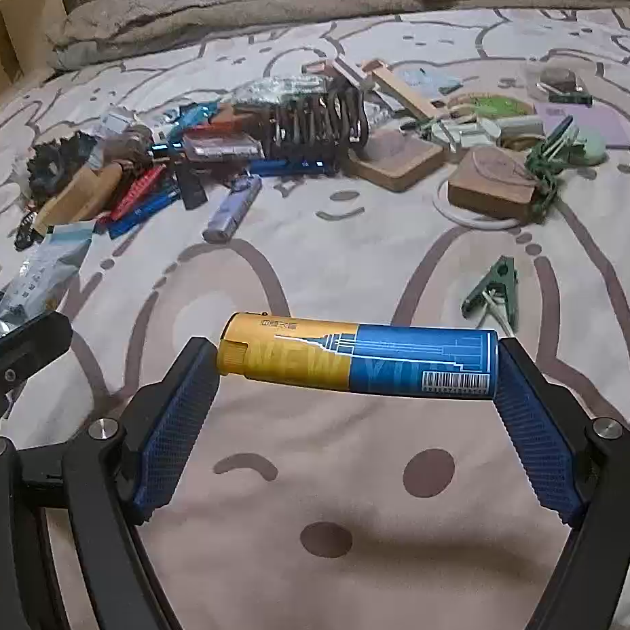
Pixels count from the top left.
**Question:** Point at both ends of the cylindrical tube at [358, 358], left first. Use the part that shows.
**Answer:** [219, 341] and [497, 367]

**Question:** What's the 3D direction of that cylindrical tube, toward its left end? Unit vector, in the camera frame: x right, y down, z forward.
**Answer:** (-0.95, -0.08, 0.30)

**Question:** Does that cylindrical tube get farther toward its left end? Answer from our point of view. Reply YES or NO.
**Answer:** YES

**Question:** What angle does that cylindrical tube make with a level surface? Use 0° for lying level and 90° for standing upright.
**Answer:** 1°

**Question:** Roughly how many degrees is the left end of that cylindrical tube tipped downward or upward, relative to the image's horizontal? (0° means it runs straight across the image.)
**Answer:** 5° up

